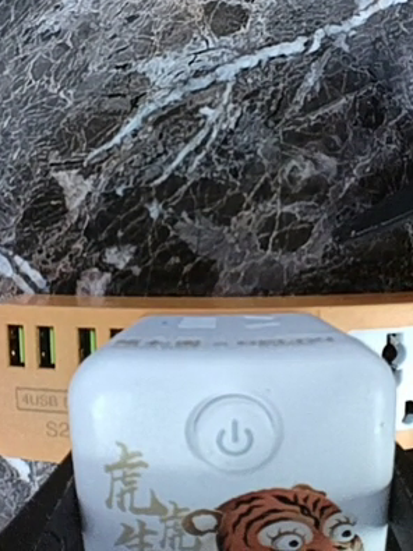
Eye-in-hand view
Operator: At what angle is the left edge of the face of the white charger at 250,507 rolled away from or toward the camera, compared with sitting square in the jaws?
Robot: toward by 2°
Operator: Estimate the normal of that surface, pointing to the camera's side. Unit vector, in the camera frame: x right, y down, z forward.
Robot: [-0.02, 0.01, -1.00]
